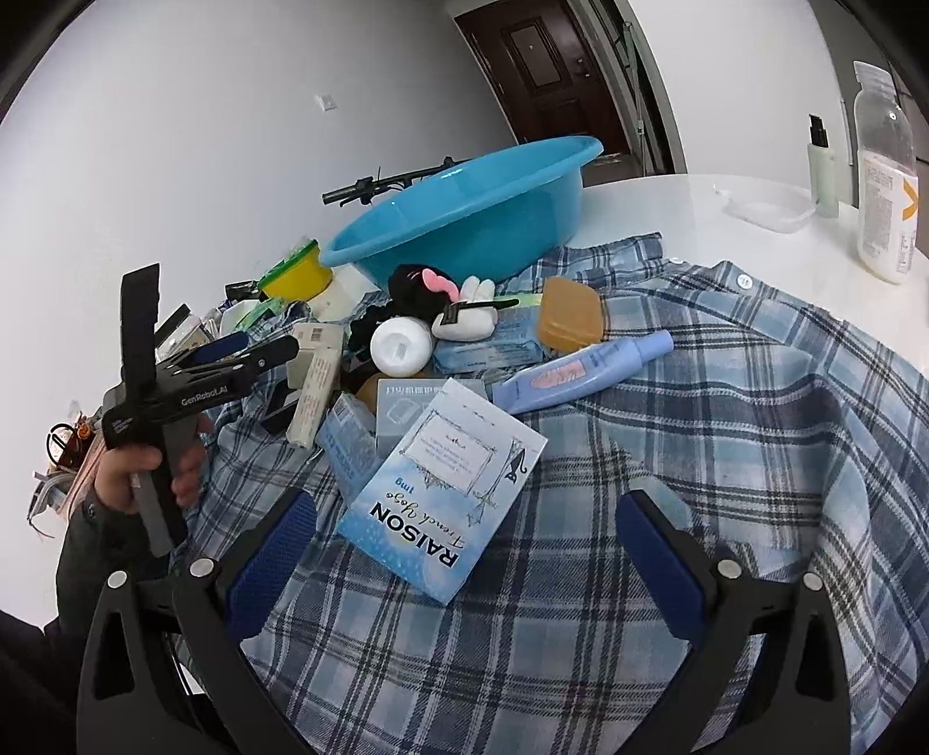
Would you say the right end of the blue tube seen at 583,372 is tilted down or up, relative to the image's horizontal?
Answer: up
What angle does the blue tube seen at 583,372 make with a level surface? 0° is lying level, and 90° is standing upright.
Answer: 2°
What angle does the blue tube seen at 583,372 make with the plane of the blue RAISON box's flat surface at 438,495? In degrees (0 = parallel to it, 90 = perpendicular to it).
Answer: 33°
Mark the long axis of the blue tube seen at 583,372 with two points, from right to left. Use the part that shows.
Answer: 671,337 and 494,407
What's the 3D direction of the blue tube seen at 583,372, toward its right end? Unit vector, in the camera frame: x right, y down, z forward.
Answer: (0.90, -0.36, -0.23)
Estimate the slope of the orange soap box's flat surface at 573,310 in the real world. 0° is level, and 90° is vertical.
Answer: 29°
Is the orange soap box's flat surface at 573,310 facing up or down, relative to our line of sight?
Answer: up
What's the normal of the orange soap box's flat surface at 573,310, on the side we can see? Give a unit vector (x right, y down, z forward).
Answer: (0.06, -0.63, -0.77)
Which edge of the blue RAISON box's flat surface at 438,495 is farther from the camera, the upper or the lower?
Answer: the upper edge
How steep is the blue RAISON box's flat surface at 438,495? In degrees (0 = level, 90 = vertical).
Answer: 39°
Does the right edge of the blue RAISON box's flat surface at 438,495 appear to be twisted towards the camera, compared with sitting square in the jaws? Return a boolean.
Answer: false
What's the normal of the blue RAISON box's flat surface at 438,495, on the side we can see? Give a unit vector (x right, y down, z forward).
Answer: (0.18, -0.49, -0.85)
